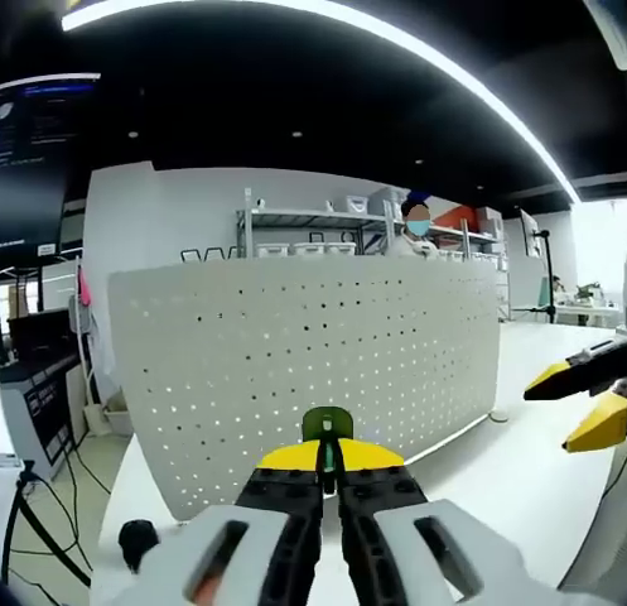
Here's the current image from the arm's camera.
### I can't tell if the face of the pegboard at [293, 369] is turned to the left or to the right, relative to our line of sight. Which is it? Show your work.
Normal (right, down, forward): [0.36, 0.02, -0.93]
Result: Right.

